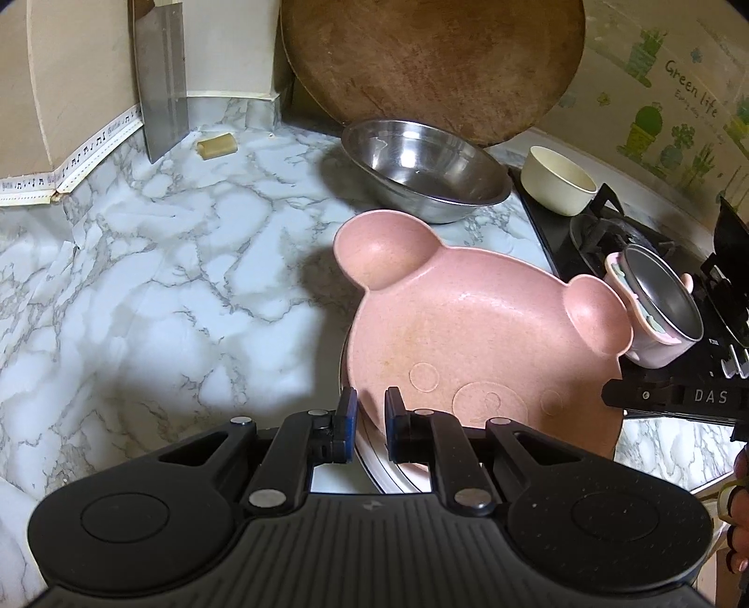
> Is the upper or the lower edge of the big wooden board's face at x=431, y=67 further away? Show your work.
Normal (right, down, forward): (0.06, 0.81, -0.58)
Result: lower
